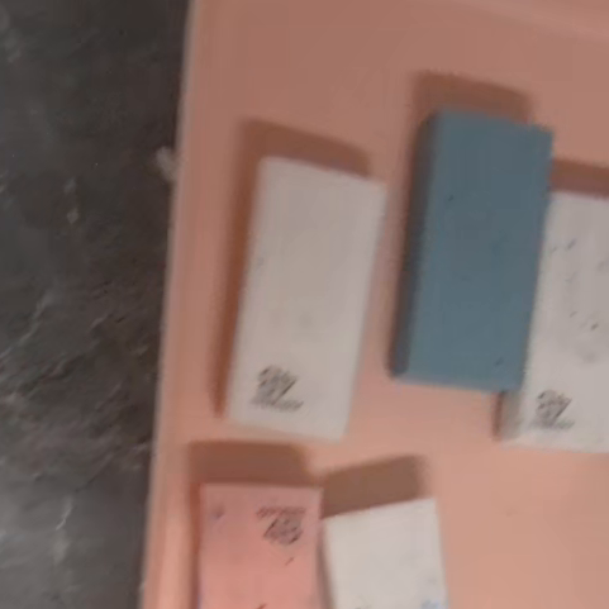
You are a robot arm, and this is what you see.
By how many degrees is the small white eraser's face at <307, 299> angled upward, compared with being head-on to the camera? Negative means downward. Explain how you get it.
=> Normal (right, down, forward): [0.32, -0.11, -0.94]
Result: 7
